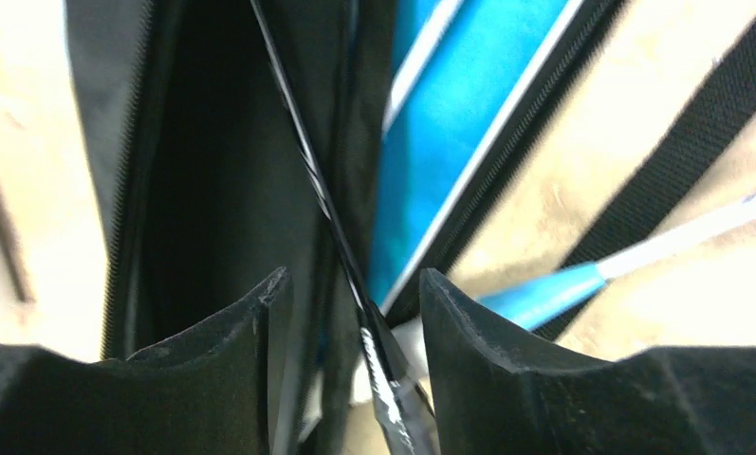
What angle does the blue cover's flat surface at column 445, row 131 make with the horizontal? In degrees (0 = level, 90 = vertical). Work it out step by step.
Normal (right, down, forward): (-0.44, 0.28, -0.85)
Up: (-0.44, 0.26, -0.86)
Result: 2 degrees

